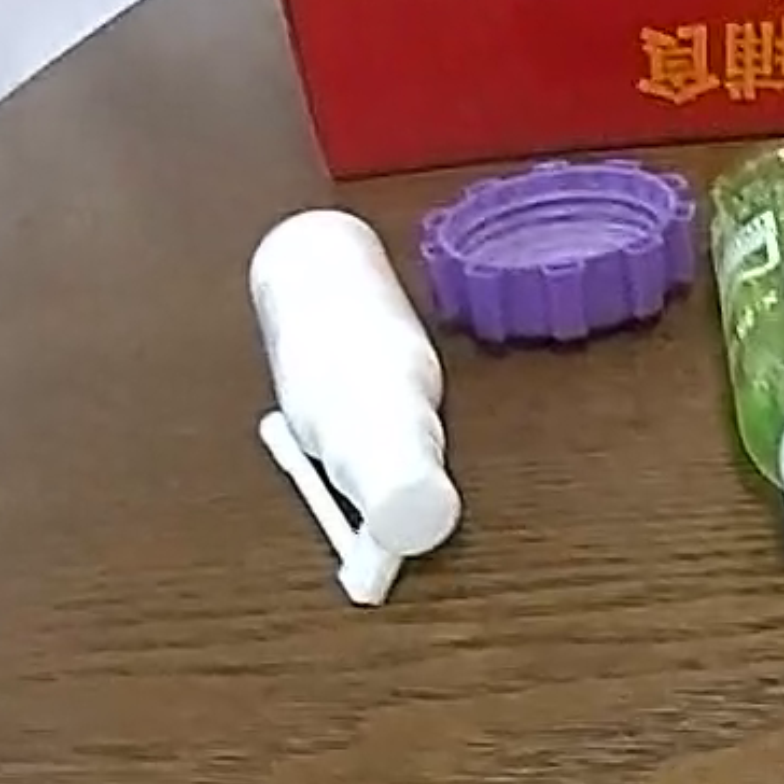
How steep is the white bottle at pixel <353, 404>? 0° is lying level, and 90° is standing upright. 13°
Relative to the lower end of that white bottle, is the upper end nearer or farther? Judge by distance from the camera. Farther
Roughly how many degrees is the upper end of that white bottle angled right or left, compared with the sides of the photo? Left by 14°
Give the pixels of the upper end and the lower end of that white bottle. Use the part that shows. <308, 209> and <404, 598>
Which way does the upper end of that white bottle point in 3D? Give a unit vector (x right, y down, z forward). [-0.20, -0.66, 0.73]
